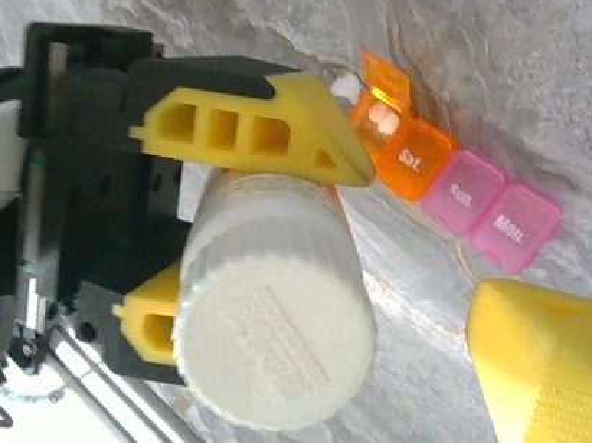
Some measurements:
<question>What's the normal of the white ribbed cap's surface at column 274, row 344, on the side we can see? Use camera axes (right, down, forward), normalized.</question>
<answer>[0.06, 0.40, -0.91]</answer>
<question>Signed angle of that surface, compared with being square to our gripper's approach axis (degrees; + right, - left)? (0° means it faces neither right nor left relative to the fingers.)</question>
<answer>-4</answer>
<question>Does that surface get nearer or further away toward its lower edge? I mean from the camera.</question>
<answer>Further away</answer>
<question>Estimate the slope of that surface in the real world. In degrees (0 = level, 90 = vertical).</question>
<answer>33°</answer>
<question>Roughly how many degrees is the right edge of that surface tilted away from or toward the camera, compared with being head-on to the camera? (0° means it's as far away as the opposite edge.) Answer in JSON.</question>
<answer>{"direction": "away", "degrees": 1}</answer>
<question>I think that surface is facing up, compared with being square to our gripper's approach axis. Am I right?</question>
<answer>Yes</answer>
